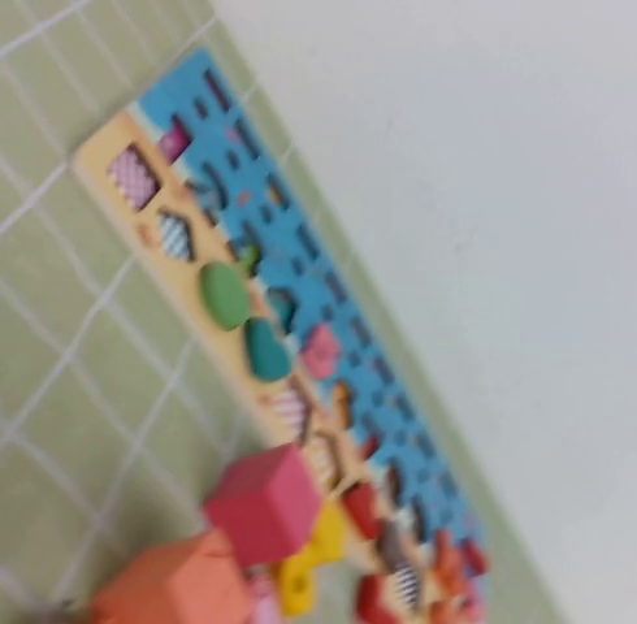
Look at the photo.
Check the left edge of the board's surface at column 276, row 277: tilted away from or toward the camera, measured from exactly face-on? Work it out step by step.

Normal (right, down, forward): [0.86, -0.32, -0.40]
Result: toward

